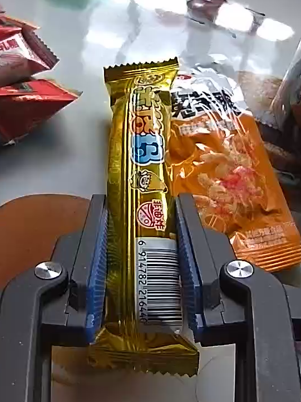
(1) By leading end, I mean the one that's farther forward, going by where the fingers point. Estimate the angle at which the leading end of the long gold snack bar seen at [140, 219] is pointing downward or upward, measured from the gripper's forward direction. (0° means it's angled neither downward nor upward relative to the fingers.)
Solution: up by 36 degrees
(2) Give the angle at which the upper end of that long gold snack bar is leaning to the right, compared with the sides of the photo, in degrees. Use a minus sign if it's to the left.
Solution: -1
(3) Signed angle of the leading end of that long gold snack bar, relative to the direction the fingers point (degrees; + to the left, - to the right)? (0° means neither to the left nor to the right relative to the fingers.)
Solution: 1
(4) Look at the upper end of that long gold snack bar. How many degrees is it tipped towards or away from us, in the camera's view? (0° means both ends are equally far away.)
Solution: away by 27 degrees
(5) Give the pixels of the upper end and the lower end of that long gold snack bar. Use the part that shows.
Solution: [138, 59] and [143, 377]
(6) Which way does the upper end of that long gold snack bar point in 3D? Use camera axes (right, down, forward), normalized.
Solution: (-0.03, -0.91, 0.42)
